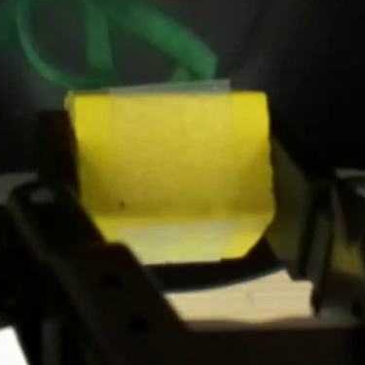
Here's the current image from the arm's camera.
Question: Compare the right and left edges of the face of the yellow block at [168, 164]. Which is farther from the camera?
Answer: the right edge

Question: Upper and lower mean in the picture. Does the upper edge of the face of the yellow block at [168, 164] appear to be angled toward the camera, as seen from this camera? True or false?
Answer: false

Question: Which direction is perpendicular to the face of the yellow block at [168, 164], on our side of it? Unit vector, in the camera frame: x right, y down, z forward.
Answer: x=0.23, y=-0.19, z=-0.95

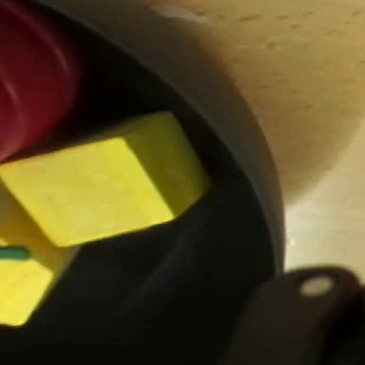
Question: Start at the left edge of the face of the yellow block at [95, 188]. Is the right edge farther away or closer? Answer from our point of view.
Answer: closer

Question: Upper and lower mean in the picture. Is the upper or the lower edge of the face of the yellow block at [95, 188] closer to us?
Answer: the upper edge

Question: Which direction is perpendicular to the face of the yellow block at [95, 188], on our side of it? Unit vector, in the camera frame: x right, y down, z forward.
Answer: x=-0.25, y=0.49, z=-0.83

